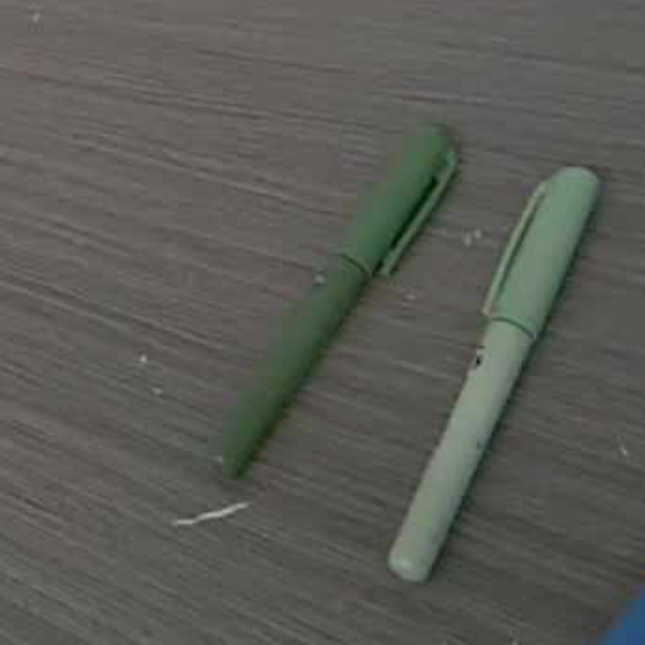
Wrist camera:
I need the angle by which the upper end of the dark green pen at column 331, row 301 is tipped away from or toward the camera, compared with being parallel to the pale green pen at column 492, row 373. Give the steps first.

Ends: upper column 447, row 129; lower column 217, row 469
Axis, lower to upper (right, down, forward): x=0.54, y=-0.77, z=0.34
Other ends: upper column 579, row 166; lower column 405, row 580
Other axis, lower to upper: x=0.42, y=-0.82, z=0.39
Result: toward the camera by 3 deg

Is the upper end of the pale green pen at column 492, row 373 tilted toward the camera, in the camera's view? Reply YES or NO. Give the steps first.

Ends: upper column 579, row 166; lower column 405, row 580
Axis, lower to upper (right, down, forward): x=0.42, y=-0.82, z=0.39
Result: NO

